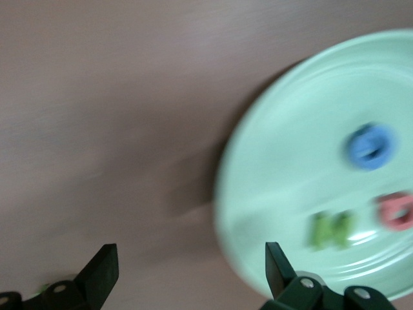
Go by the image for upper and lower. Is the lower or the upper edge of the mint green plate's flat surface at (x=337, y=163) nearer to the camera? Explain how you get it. Normal (right, down, forward): (0.05, 0.31, -0.95)
Result: Upper
